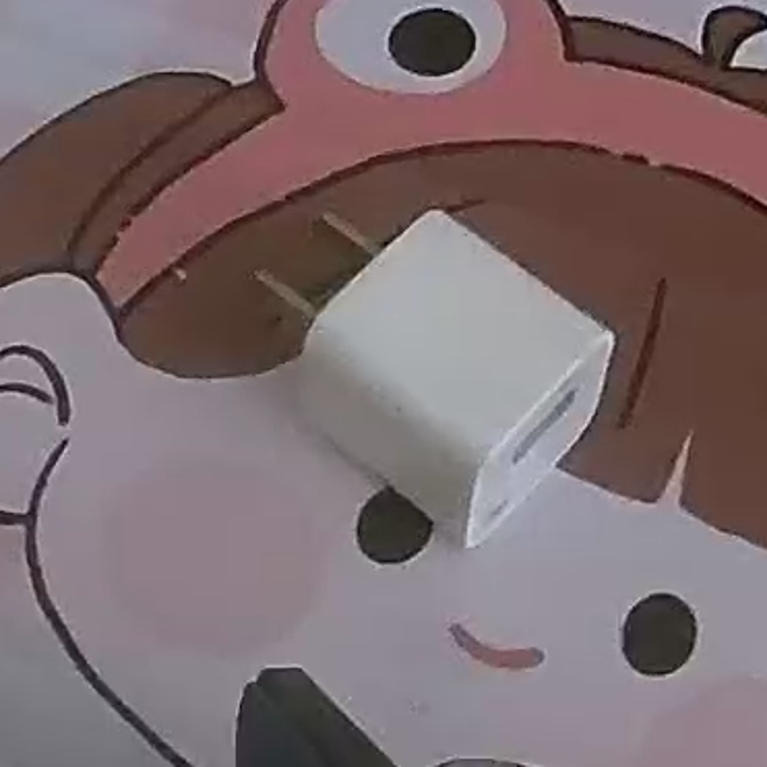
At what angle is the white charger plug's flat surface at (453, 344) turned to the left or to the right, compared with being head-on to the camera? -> Right by 2 degrees.
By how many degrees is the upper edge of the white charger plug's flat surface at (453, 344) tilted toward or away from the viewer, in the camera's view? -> Away by 25 degrees.
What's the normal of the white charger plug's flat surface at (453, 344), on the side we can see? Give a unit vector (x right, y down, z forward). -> x=-0.01, y=-0.40, z=-0.92
